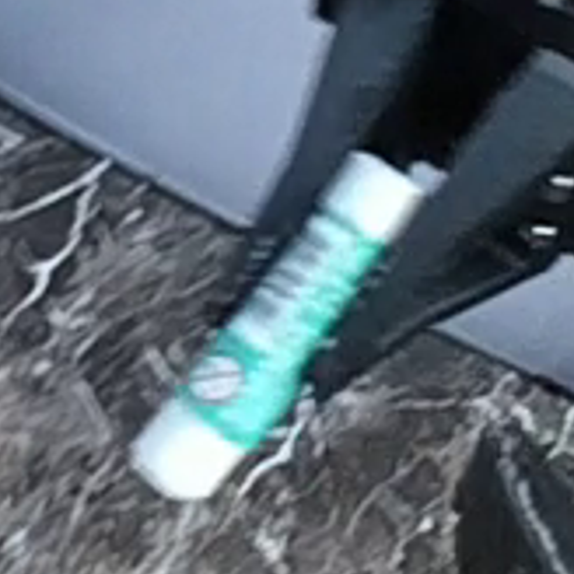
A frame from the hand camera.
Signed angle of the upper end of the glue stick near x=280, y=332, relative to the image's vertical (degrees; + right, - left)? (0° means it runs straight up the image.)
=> 35
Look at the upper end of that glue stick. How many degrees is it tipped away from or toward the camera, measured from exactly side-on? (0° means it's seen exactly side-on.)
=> 2° toward
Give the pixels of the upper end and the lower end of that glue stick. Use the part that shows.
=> x=392, y=166 and x=163, y=493
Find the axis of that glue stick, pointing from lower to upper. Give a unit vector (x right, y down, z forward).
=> [0.56, -0.83, 0.00]
